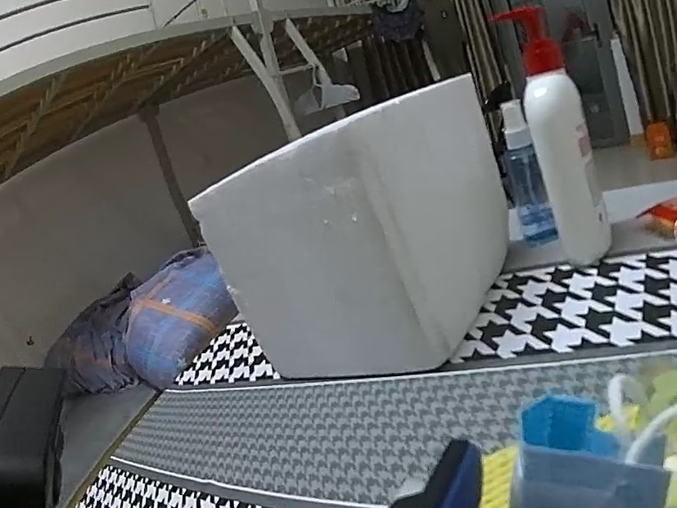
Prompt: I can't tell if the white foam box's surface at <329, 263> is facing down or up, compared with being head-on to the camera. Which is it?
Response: down

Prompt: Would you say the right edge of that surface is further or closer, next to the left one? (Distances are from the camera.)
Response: closer

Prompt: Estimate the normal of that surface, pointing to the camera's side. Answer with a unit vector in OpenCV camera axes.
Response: (-0.53, 0.46, -0.71)

